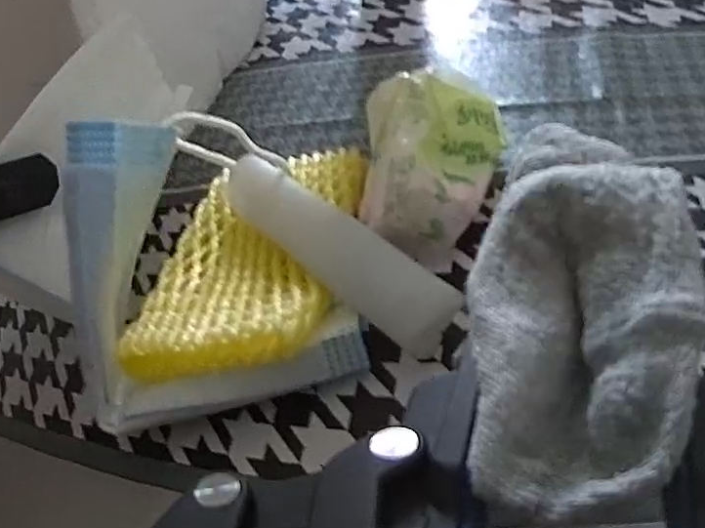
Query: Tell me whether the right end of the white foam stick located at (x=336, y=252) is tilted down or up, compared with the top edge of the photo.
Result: Down
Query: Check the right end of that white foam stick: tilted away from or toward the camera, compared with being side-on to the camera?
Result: Toward
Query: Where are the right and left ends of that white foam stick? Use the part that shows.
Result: (x=446, y=333) and (x=232, y=166)
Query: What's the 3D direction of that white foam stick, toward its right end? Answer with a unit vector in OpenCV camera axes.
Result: [0.66, 0.49, -0.57]
